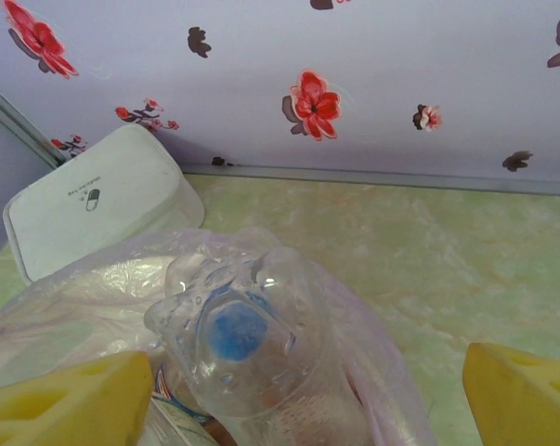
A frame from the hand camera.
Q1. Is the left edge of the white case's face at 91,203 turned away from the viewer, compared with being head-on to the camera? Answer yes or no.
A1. Yes

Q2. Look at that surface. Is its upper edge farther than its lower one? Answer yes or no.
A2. Yes

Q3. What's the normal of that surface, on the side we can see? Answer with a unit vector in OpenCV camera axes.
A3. (-0.24, -0.54, -0.81)

